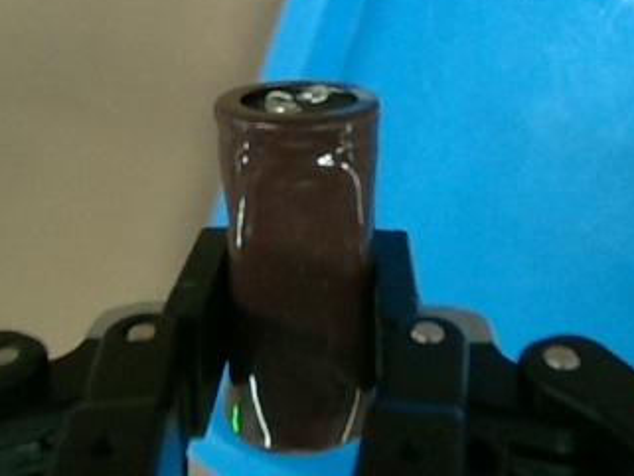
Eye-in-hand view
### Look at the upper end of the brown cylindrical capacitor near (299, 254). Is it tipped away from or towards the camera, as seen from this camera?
towards the camera

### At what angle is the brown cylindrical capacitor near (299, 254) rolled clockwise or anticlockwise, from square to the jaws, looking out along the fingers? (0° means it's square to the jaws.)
clockwise by 2 degrees

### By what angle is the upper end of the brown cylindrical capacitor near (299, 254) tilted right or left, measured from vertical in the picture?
0 degrees

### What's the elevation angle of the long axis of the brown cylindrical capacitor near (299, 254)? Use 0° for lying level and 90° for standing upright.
2 degrees

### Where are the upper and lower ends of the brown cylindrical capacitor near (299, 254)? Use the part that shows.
(301, 82) and (298, 450)

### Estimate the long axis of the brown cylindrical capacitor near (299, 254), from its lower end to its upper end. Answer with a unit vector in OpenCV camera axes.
(0.00, -0.92, -0.40)

